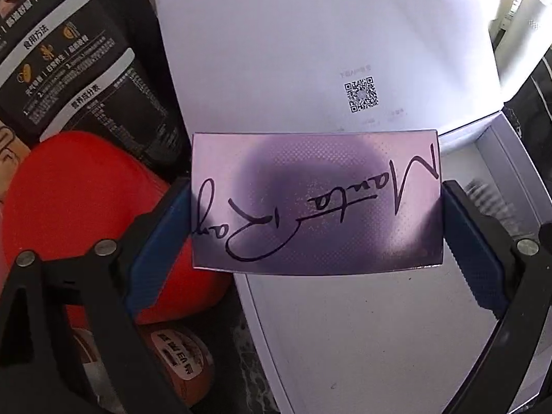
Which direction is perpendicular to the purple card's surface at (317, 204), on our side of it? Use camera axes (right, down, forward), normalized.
[-0.11, 0.07, -0.99]
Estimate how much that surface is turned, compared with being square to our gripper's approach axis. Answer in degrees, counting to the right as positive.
0
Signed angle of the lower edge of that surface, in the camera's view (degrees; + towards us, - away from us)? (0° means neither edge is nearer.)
-4
